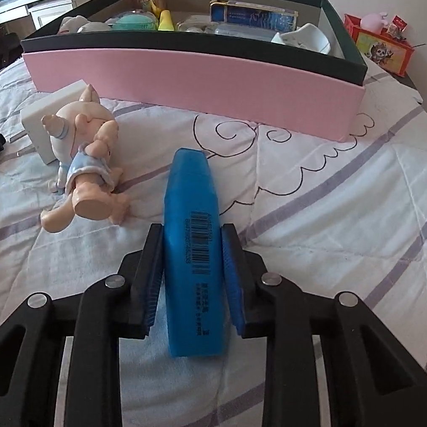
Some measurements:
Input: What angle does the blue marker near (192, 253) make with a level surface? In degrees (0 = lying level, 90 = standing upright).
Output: 9 deg.
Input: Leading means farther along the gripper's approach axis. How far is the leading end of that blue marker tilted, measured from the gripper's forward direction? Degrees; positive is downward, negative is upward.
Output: -44
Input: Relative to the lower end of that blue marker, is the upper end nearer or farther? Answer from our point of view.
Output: Farther.
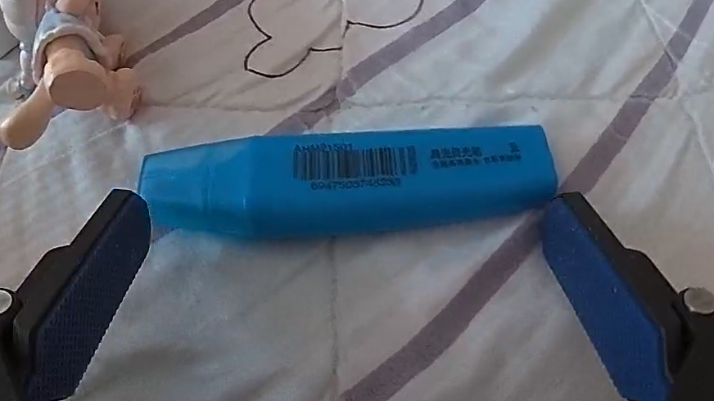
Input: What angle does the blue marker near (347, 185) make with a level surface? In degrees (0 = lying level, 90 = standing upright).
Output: 2 deg.
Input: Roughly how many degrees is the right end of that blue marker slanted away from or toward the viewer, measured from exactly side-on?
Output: Away by 1 deg.
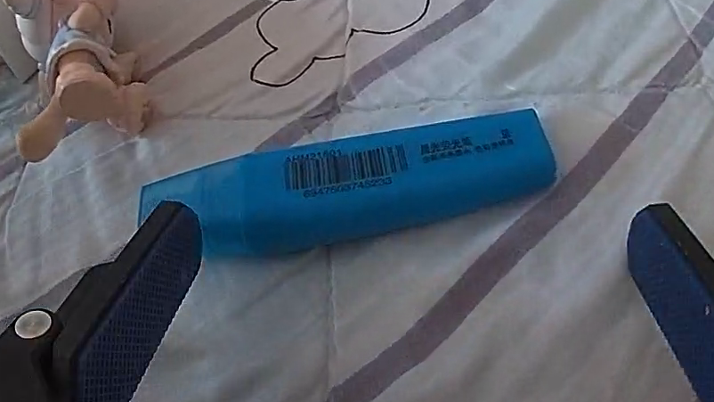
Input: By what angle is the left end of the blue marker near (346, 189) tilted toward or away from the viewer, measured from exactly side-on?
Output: Away by 3 deg.
